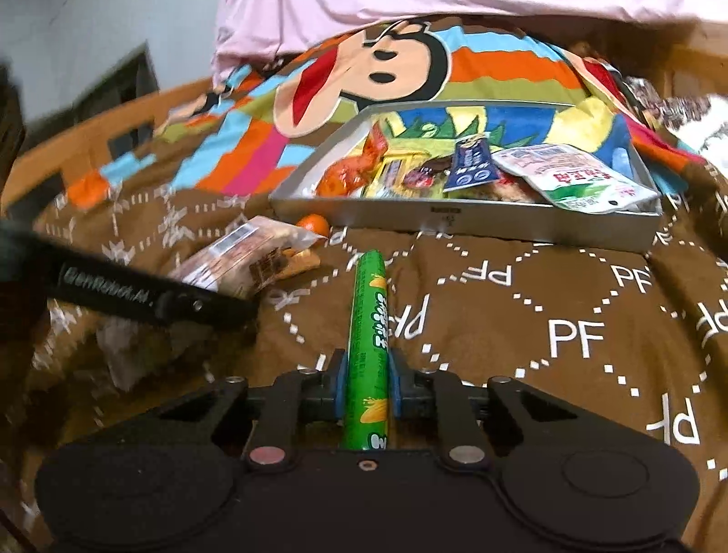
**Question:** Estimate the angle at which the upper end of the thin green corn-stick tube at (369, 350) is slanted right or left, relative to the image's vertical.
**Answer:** 1° right

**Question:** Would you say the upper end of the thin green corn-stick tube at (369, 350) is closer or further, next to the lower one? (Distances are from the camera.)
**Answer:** Further

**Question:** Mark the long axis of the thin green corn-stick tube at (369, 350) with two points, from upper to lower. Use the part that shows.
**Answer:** (371, 250) and (367, 450)

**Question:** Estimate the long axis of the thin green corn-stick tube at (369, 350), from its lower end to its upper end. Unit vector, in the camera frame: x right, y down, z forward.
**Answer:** (0.03, -0.52, 0.85)

